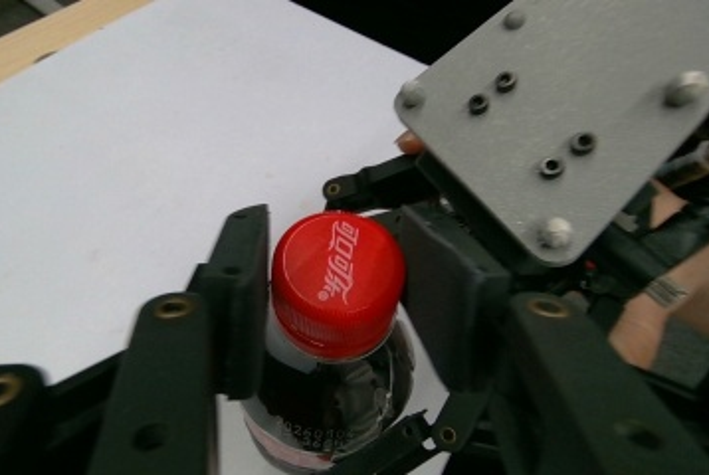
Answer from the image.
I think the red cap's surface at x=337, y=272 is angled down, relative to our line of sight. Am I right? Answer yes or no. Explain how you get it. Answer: Normal (right, down, forward): x=0.15, y=-0.56, z=-0.81
Result: no
